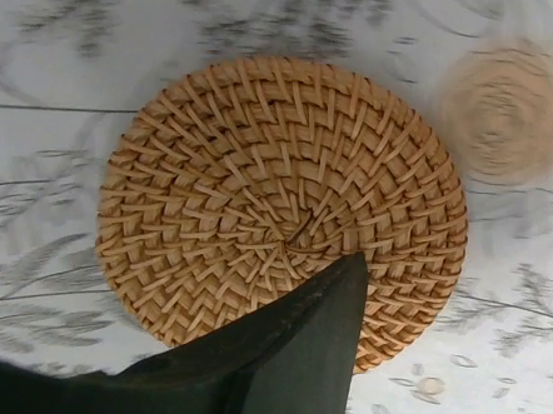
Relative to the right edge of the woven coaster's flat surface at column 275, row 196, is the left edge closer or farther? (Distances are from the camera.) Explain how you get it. Normal (right, down, forward): x=-0.17, y=0.36, z=-0.92
Result: Farther.
